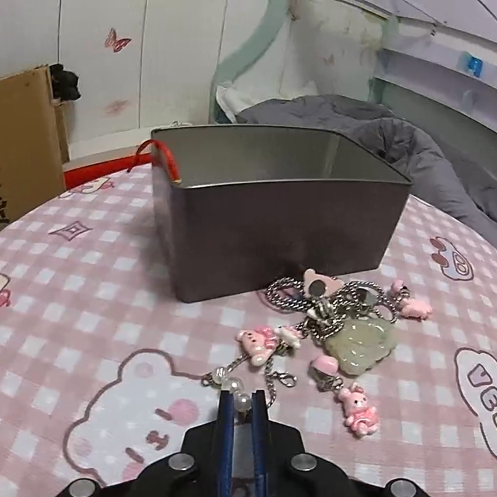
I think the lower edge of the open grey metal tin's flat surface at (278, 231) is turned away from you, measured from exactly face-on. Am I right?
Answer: Yes
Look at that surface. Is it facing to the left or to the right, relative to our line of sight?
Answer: Right
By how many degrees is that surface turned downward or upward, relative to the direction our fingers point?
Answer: Down by 36 degrees
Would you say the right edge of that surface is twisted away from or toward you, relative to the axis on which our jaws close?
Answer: Away
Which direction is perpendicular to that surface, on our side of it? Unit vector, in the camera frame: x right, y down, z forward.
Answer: [0.35, 0.59, -0.72]
